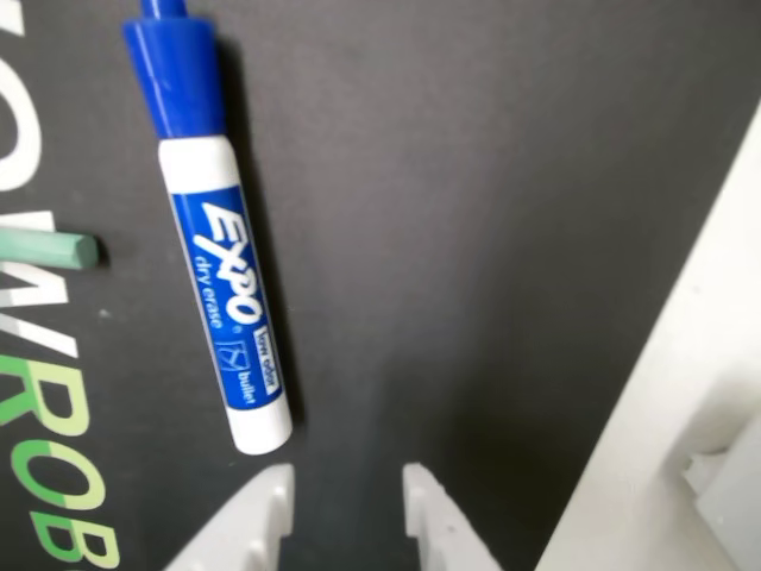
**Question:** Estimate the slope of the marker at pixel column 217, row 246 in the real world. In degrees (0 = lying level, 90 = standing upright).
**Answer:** 2 degrees

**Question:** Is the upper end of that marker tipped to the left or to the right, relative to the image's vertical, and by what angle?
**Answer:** 13 degrees left

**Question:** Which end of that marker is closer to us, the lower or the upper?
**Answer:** upper

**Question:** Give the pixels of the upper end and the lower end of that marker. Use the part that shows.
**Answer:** column 160, row 0 and column 266, row 452

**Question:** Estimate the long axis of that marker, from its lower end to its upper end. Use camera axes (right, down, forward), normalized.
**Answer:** [-0.08, -0.93, -0.37]

